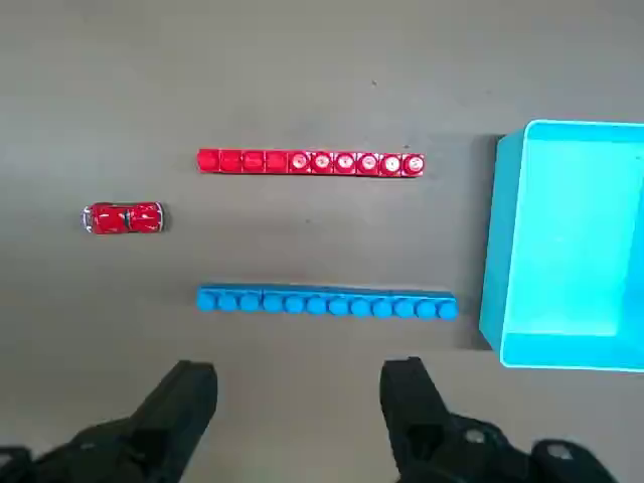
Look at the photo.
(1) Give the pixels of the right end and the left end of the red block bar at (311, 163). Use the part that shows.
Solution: (424, 165) and (196, 161)
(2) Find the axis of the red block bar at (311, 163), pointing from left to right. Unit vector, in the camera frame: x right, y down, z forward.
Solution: (1.00, 0.03, -0.04)
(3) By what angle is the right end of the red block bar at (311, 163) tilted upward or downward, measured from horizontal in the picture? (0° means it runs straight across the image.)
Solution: 1 degree down
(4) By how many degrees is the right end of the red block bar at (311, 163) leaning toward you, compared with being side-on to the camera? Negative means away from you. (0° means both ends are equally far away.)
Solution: 4
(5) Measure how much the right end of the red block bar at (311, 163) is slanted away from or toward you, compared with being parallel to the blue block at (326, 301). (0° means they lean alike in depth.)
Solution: 3 degrees toward
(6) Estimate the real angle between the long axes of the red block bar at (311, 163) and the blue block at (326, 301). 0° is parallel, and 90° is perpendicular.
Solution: 3 degrees
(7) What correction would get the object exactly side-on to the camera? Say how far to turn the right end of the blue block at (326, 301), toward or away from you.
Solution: turn it 2 degrees toward me
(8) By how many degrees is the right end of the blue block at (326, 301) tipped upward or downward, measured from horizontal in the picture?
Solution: 2 degrees down
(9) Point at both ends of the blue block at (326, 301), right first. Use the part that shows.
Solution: (457, 306) and (197, 296)
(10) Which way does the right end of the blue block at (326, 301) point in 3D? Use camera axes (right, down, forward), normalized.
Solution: (1.00, 0.04, 0.02)
